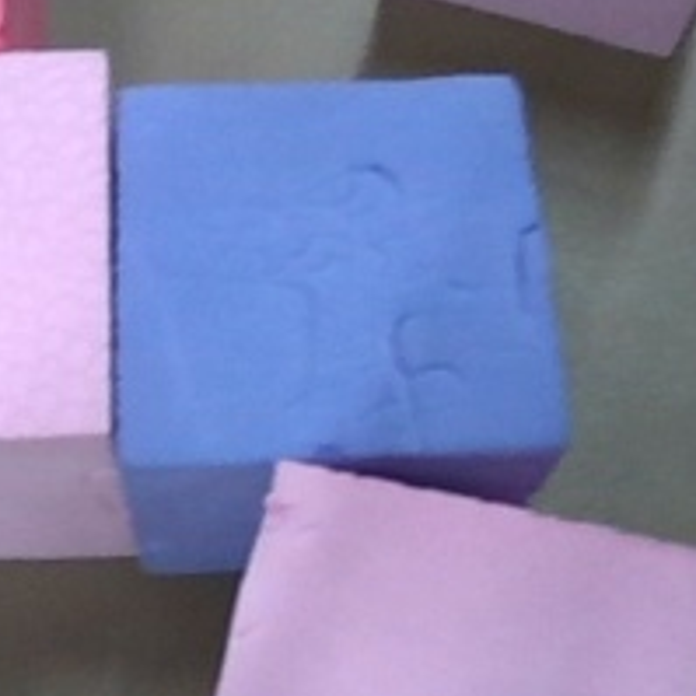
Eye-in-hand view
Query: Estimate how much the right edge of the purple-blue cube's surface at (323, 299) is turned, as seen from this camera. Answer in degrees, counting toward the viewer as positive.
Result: -2
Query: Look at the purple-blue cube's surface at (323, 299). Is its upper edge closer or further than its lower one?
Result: further
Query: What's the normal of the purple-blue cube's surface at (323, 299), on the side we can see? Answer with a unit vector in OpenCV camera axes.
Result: x=0.05, y=-0.39, z=-0.92
